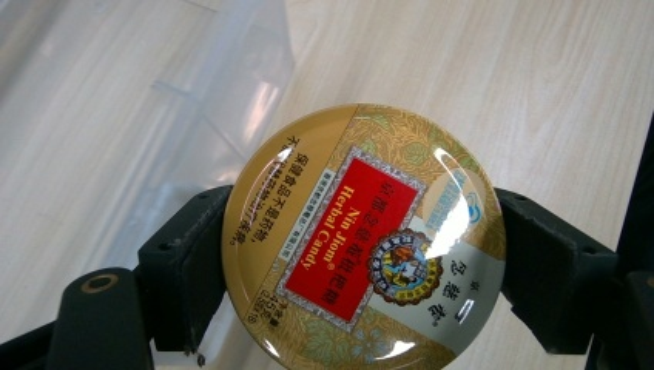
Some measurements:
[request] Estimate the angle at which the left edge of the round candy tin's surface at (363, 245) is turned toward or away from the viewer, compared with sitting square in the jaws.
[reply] 1 deg away
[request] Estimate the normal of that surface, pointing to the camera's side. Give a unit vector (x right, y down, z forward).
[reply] (-0.02, -0.06, -1.00)
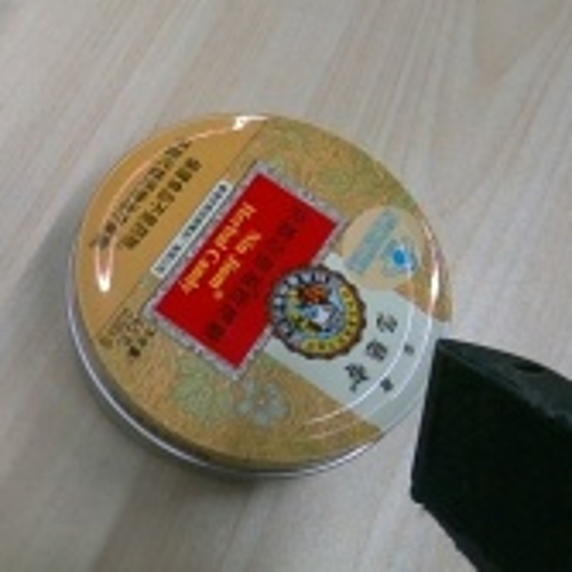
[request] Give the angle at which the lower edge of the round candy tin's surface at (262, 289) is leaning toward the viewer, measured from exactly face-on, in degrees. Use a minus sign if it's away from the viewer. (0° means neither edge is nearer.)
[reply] 24
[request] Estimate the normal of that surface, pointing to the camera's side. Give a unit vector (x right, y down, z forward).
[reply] (0.31, -0.39, -0.87)
